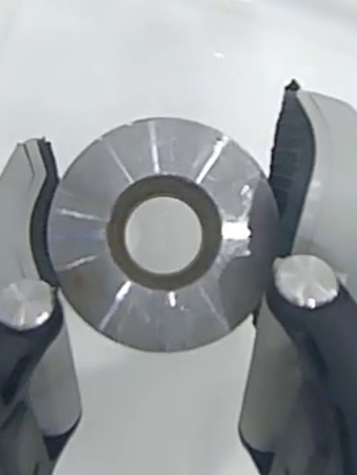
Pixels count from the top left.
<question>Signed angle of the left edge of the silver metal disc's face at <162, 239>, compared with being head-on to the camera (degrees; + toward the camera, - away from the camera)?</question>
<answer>1</answer>
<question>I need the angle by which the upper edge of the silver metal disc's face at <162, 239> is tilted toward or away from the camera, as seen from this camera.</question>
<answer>2° away from the camera</answer>
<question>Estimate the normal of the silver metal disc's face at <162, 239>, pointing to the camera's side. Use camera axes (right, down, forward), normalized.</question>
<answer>[0.04, -0.03, -1.00]</answer>
